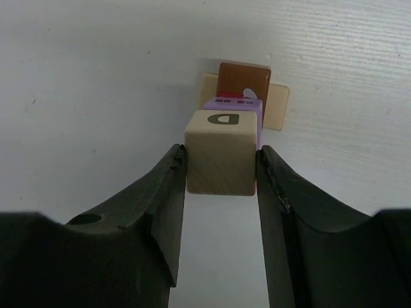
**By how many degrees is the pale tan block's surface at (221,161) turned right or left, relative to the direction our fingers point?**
7 deg left.

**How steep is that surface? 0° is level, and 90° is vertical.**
5 deg.

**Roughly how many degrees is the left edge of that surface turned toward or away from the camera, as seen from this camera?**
7 deg away.

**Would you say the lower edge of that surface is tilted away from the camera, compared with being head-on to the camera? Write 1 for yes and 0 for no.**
1

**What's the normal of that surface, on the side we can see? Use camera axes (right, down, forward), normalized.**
[-0.15, 0.38, -0.91]

